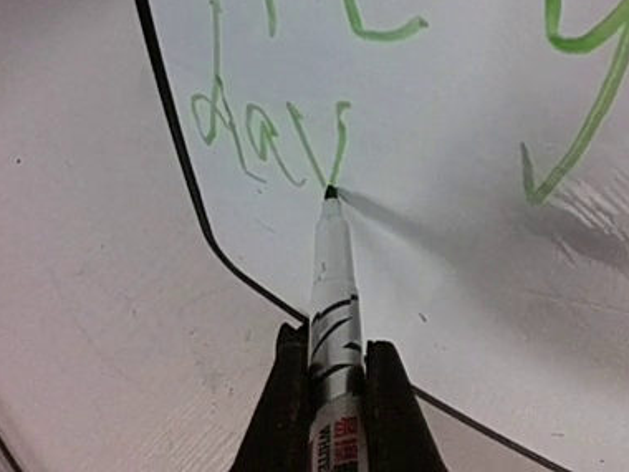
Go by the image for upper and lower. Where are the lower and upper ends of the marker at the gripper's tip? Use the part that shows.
x=337, y=471 and x=331, y=186
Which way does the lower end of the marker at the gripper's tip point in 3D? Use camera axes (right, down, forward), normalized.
(-0.02, 0.64, -0.77)
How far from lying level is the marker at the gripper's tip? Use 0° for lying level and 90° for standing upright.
29°
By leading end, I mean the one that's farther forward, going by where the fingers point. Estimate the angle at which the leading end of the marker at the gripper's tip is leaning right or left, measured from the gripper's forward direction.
Left by 1°
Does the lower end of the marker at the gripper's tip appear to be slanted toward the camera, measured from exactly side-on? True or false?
True
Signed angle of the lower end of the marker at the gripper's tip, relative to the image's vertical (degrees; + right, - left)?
1
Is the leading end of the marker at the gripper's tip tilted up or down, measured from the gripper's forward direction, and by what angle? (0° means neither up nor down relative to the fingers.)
Down by 2°
